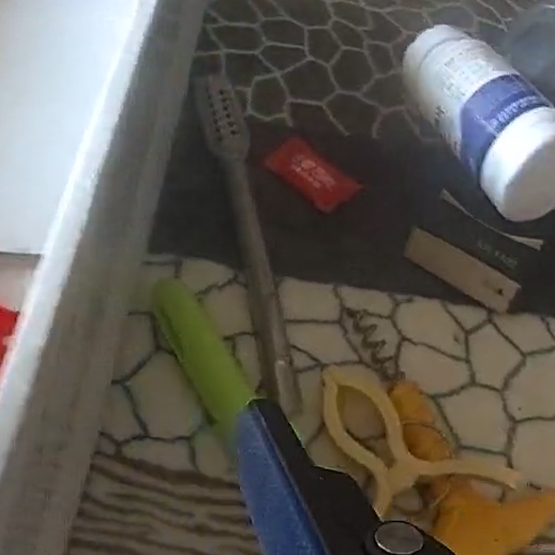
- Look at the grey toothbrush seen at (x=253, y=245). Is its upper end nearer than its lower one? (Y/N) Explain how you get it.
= Ends: upper (x=211, y=73); lower (x=286, y=417)
Axis, lower to upper (right, down, forward): x=-0.19, y=-0.82, z=0.54
Result: N
